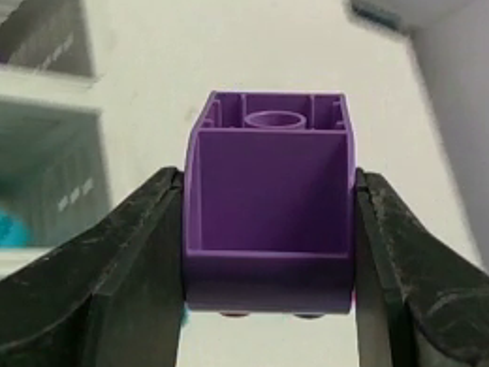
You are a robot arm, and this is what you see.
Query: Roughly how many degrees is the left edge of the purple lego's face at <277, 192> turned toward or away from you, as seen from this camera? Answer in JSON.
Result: {"direction": "away", "degrees": 1}
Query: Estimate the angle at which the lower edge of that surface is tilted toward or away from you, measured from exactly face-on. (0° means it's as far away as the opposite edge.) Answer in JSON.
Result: {"direction": "toward", "degrees": 1}
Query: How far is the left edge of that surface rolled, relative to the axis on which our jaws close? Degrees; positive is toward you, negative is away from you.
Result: 2
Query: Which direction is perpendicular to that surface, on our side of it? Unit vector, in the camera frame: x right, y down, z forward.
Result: [-0.05, -0.04, -1.00]
